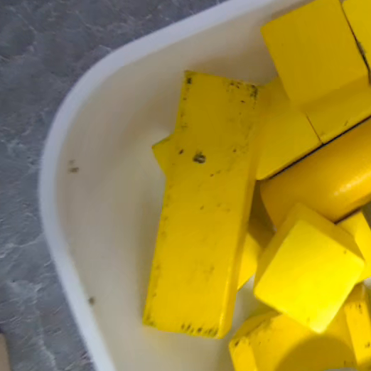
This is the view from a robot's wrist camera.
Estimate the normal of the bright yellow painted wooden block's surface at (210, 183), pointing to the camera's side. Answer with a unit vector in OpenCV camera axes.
[-0.35, 0.07, -0.93]
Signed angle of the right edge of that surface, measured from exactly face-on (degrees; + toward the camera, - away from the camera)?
18
